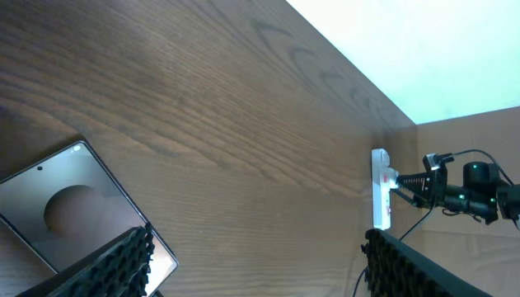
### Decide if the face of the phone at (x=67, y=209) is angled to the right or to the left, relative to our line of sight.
right

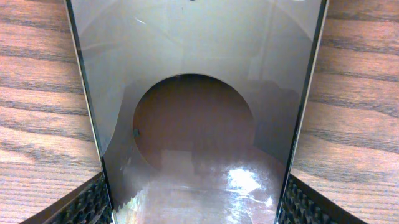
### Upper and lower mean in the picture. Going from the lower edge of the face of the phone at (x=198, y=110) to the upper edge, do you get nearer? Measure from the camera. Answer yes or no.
yes

